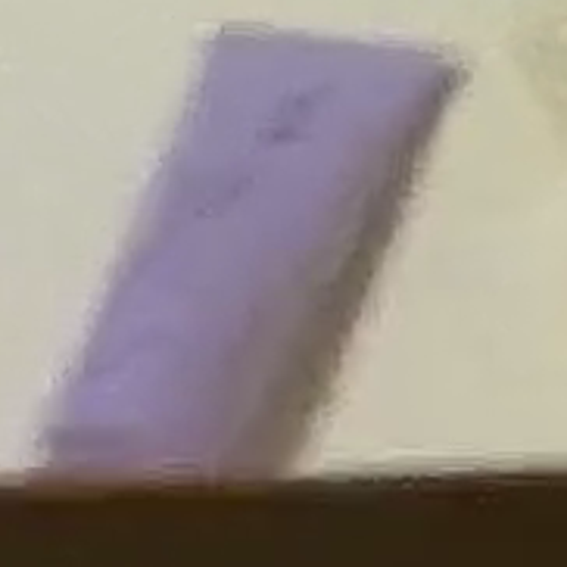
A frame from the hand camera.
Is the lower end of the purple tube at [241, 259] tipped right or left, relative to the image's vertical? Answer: left
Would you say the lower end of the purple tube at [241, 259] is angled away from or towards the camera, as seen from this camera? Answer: towards the camera
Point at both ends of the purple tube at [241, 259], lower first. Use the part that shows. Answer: [120, 509] and [359, 8]
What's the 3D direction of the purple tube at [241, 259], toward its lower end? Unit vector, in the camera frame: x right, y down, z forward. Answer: (-0.30, 0.66, -0.69)
